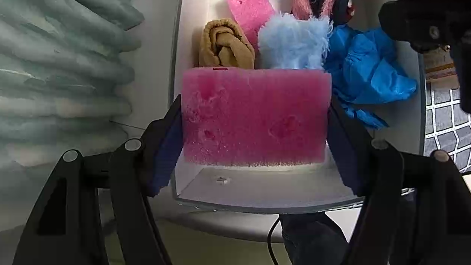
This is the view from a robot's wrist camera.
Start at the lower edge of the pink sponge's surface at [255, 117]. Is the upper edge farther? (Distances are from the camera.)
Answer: No.
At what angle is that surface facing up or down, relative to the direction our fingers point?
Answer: 22 deg up.
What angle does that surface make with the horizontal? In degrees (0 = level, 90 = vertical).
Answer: 8 deg.
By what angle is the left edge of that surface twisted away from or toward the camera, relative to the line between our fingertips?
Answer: 0 deg.
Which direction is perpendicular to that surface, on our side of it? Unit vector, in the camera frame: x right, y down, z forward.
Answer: (-0.07, 0.29, -0.96)
